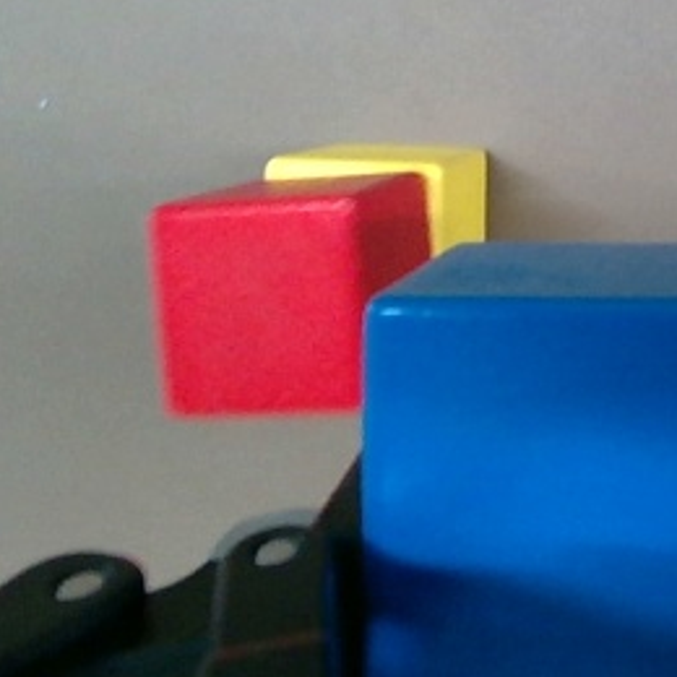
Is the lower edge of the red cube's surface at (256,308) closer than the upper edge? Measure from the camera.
no
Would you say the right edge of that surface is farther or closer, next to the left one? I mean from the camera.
closer
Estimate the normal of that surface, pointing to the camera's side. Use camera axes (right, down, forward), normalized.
(-0.40, 0.29, -0.87)
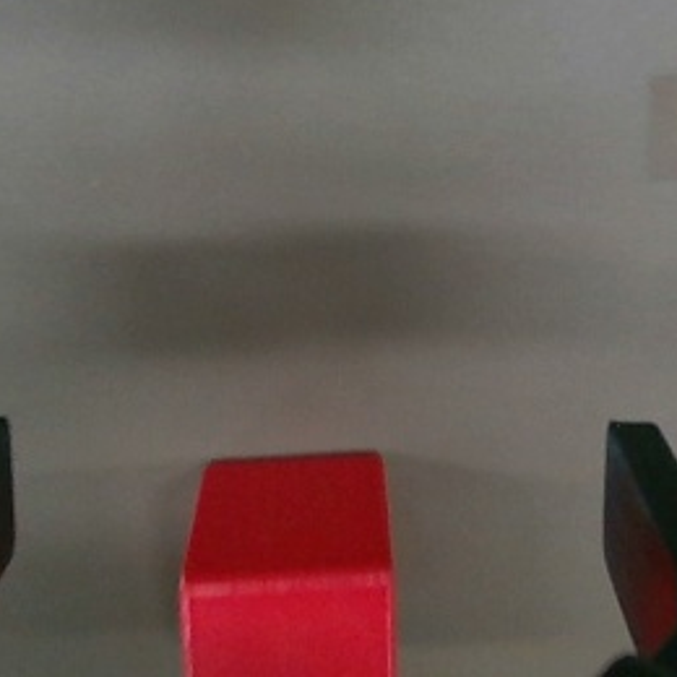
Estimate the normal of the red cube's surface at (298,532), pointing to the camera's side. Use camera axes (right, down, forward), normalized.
(-0.03, -0.89, -0.46)
